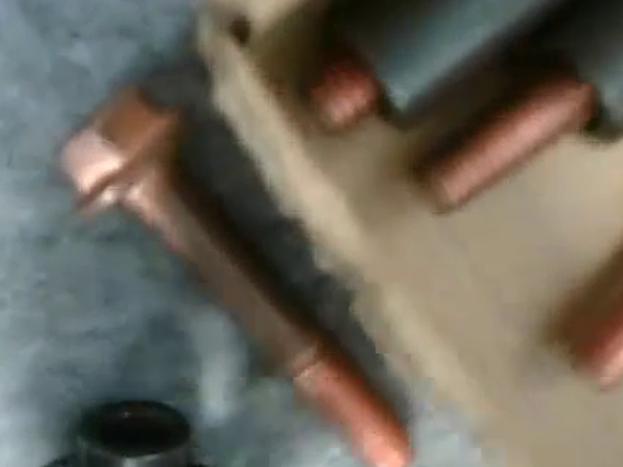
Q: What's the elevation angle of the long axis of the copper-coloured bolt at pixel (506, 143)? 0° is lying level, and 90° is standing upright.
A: 1°
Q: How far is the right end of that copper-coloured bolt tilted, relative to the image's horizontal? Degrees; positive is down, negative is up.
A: -35
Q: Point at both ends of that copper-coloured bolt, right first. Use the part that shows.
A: (589, 83) and (431, 196)
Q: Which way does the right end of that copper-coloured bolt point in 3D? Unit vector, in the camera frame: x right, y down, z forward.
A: (0.81, -0.59, -0.02)
